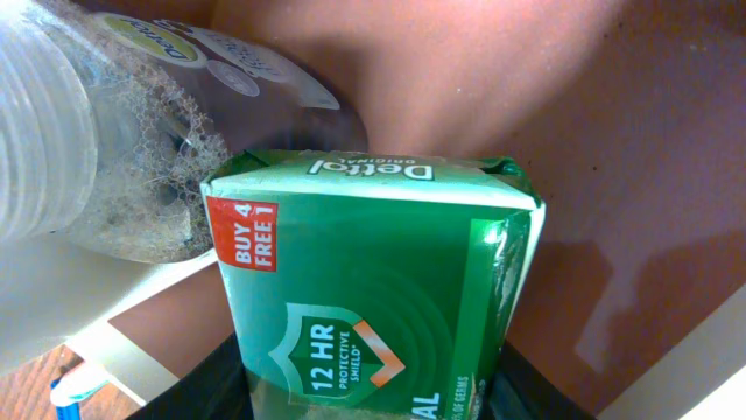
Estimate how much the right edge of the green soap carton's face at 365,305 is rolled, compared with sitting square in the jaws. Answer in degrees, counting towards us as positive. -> 5
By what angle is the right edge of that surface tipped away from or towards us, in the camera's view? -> 7 degrees towards us
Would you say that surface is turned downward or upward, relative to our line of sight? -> downward
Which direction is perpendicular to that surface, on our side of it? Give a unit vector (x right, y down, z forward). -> x=-0.08, y=0.35, z=-0.93
